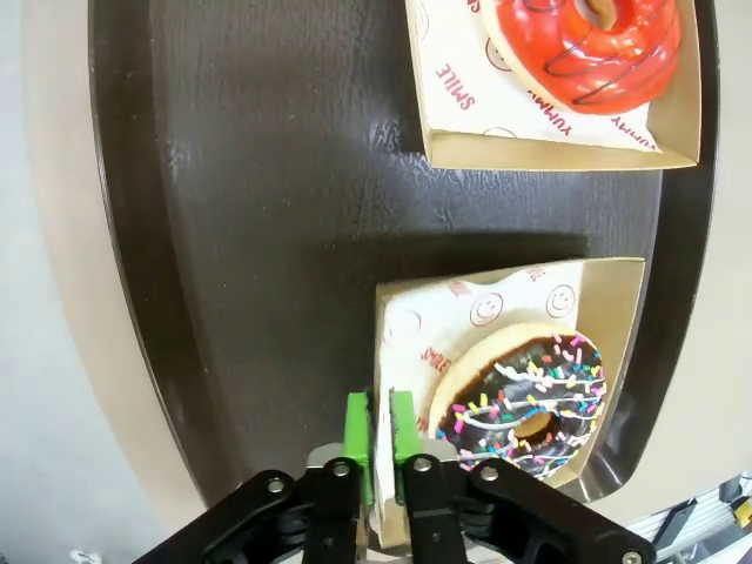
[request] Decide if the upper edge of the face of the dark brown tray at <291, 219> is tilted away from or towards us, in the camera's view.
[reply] towards us
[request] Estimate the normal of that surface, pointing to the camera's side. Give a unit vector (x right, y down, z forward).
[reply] (0.05, 0.37, -0.93)
